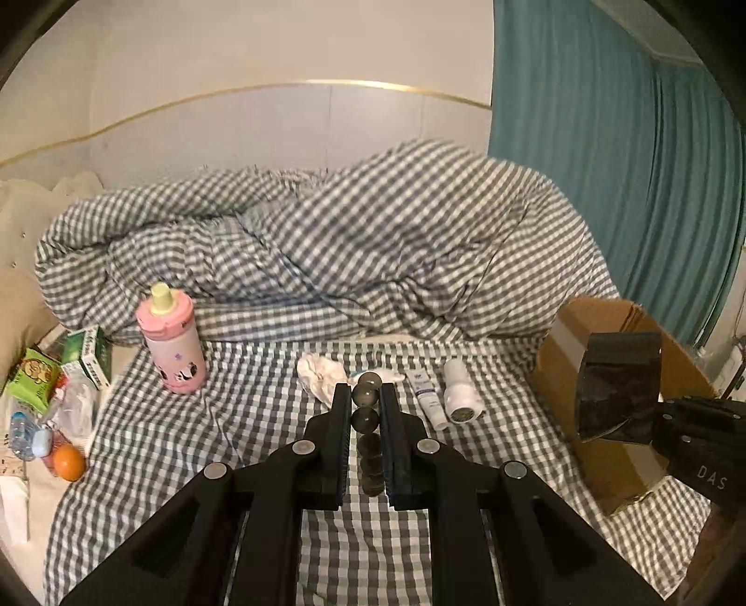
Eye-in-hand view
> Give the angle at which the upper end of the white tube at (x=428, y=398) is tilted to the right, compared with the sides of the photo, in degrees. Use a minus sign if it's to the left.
-26
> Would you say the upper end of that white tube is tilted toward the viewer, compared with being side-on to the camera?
no
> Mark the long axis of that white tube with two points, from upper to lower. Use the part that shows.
(x=412, y=367) and (x=443, y=429)
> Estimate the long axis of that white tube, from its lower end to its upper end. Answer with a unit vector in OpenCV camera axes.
[-0.19, -0.41, 0.89]
